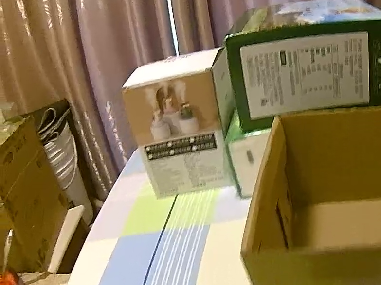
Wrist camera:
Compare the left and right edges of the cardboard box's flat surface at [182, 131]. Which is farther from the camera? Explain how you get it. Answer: Normal (right, down, forward): x=-0.19, y=0.45, z=-0.87
Result: left
